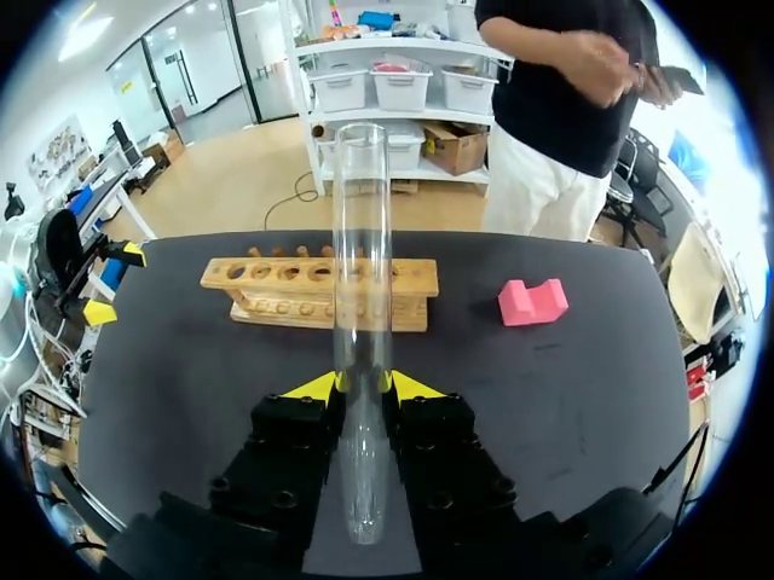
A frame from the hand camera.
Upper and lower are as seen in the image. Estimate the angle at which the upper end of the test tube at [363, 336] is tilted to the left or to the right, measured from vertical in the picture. left by 1°
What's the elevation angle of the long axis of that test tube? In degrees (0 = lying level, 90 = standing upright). 27°
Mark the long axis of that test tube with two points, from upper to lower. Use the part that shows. [363, 123] and [368, 544]
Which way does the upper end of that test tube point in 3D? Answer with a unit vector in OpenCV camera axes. [-0.02, -1.00, 0.09]
